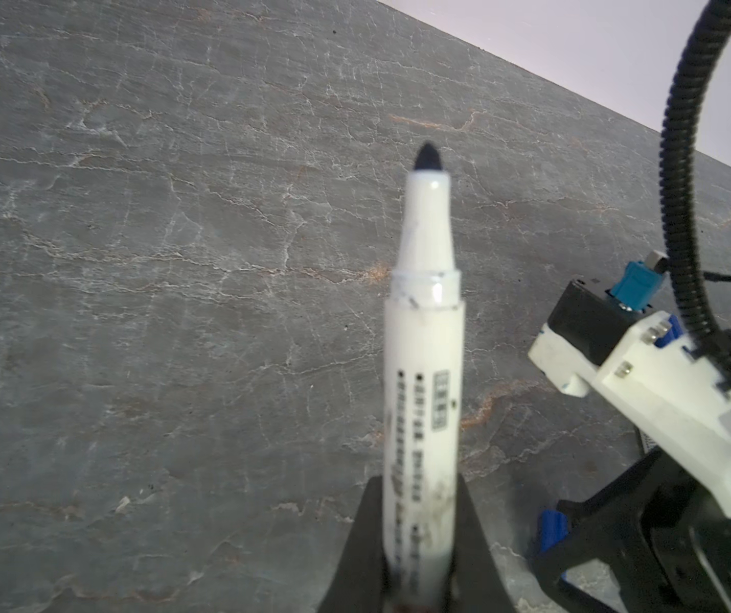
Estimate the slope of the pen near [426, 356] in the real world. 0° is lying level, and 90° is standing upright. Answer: 34°
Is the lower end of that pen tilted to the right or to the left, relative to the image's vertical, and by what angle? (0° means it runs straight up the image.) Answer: 0°
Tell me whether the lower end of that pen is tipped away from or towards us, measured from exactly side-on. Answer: away
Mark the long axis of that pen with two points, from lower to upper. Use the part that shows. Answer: [426, 610] and [427, 143]
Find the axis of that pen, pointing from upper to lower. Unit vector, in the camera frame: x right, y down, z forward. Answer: x=0.02, y=0.99, z=0.14
